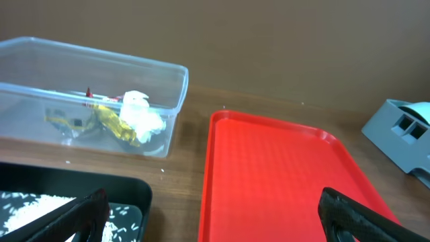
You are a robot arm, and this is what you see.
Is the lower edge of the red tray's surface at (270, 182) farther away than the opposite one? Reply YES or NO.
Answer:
NO
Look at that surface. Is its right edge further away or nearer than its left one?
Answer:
Further away.
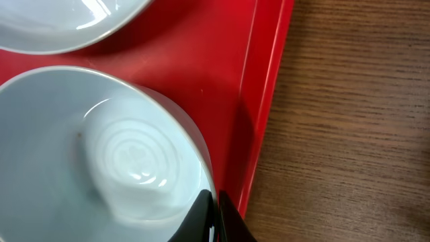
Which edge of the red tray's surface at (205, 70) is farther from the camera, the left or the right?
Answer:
The left edge.
